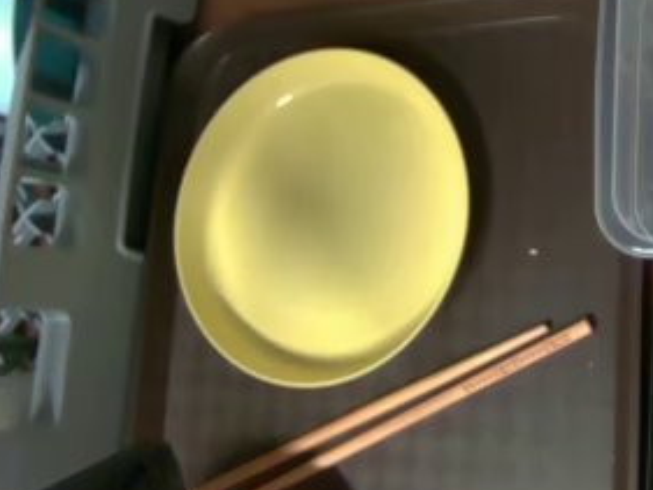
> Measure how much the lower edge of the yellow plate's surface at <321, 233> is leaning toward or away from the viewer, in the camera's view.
8 degrees toward the viewer
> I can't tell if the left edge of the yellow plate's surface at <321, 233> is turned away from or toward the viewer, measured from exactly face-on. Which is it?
away from the viewer
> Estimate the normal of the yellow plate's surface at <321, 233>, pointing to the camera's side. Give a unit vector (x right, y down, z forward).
x=-0.56, y=-0.10, z=-0.83
